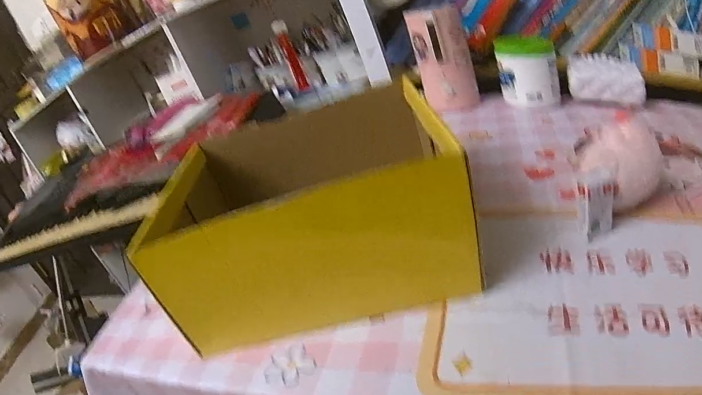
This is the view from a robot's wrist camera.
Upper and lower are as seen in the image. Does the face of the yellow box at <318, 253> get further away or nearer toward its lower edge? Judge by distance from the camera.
further away
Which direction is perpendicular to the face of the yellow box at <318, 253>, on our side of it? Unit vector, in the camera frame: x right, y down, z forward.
x=0.05, y=0.48, z=-0.88
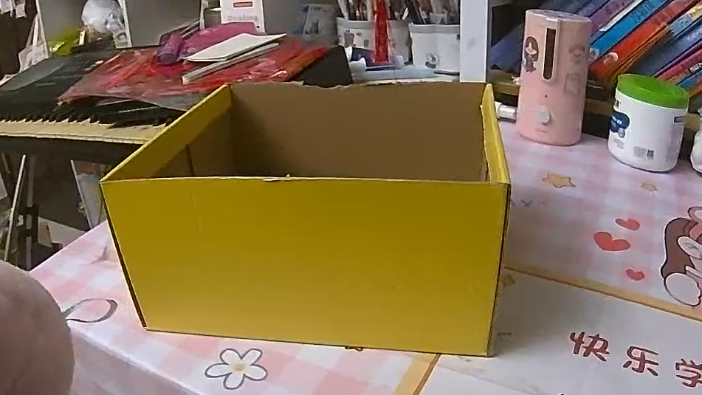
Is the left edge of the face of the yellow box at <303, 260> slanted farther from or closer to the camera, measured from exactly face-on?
farther from the camera
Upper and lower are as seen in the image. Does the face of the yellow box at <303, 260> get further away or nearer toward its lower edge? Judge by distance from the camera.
further away
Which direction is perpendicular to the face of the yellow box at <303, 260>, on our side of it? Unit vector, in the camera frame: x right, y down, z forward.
x=-0.18, y=0.45, z=-0.87
